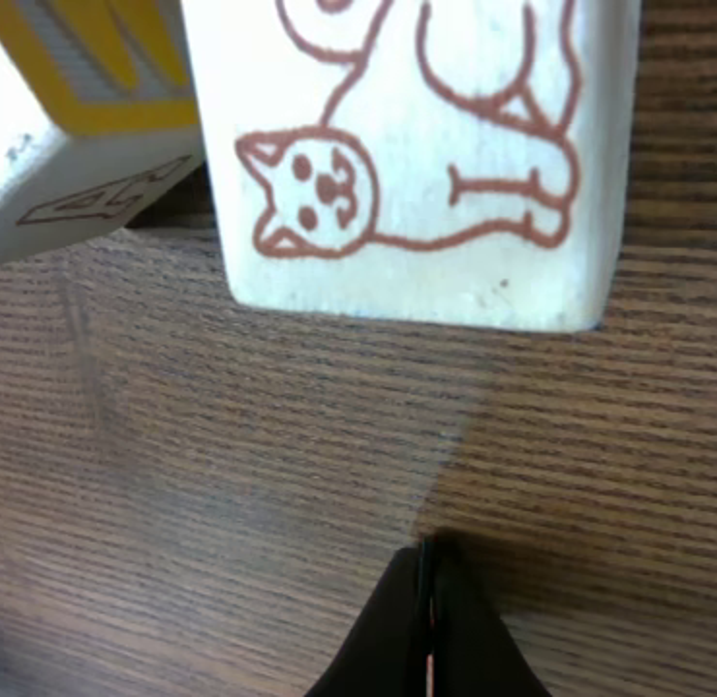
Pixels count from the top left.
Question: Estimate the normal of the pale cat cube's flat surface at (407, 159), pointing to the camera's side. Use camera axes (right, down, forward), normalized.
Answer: x=-0.41, y=0.36, z=-0.84

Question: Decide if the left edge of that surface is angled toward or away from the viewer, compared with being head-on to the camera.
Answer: Away

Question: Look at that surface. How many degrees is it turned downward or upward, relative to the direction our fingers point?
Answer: Up by 2°

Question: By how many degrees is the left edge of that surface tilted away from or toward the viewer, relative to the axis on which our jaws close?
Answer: Away by 17°

